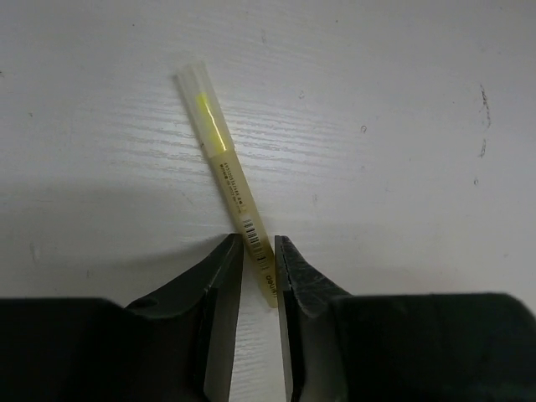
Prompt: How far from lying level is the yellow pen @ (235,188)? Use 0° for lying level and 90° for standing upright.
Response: 3 degrees.

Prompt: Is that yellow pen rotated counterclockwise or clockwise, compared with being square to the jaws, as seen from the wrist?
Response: Counterclockwise.

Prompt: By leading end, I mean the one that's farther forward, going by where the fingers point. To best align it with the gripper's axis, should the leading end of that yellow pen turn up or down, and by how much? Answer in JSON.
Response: {"turn": "down", "degrees": 47}

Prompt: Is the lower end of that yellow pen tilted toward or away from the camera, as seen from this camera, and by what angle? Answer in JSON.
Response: {"direction": "away", "degrees": 3}

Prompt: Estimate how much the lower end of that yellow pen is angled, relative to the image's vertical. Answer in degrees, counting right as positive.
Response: 22

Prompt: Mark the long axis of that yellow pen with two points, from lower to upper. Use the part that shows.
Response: (281,304) and (186,64)

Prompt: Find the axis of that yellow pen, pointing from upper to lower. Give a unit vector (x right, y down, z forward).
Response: [0.35, 0.93, 0.12]

